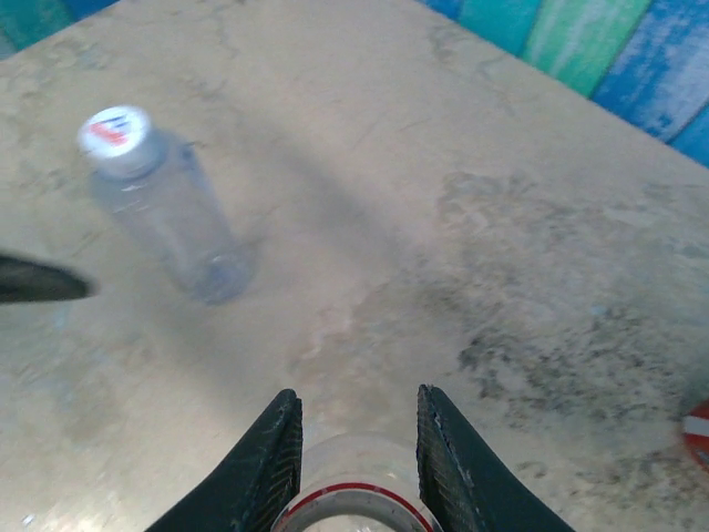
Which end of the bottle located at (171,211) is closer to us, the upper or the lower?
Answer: the upper end
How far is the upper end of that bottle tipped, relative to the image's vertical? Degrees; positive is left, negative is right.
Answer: 35
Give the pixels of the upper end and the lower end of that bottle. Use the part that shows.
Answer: (101,112) and (233,298)
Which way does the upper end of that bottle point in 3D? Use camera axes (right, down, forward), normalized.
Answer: (-0.05, -0.48, -0.88)
